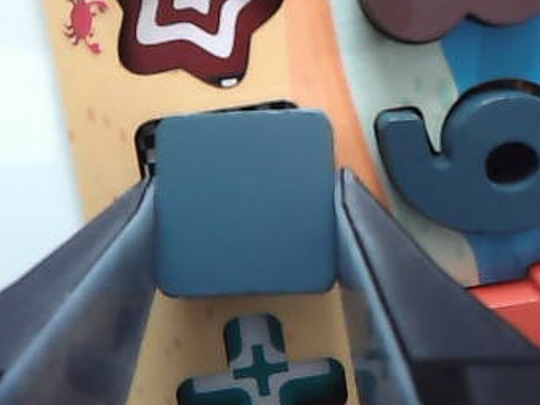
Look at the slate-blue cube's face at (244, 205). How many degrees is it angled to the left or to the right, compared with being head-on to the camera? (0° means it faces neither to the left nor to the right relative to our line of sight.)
To the left by 6 degrees.

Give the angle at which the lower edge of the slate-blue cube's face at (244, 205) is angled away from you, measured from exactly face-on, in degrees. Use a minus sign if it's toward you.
4

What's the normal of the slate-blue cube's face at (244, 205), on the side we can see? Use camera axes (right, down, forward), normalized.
(-0.06, 0.06, -1.00)

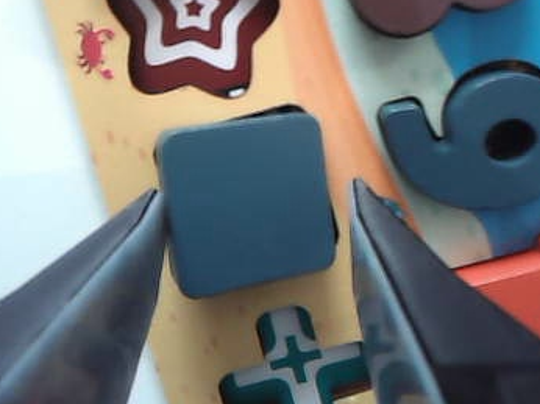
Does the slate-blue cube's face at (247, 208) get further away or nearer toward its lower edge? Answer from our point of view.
Further away.

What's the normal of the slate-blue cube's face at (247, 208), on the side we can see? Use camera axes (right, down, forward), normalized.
(0.16, 0.27, -0.95)

